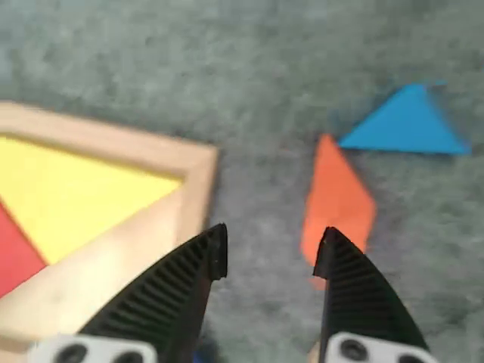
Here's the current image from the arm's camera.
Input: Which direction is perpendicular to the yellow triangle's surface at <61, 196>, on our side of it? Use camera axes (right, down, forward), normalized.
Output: [-0.03, 0.20, -0.98]
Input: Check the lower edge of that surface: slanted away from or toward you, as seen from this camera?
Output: away
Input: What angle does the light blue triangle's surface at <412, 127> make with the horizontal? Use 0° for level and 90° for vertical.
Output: 2 degrees
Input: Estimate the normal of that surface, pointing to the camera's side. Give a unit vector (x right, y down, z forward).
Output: [-0.06, 0.20, -0.98]
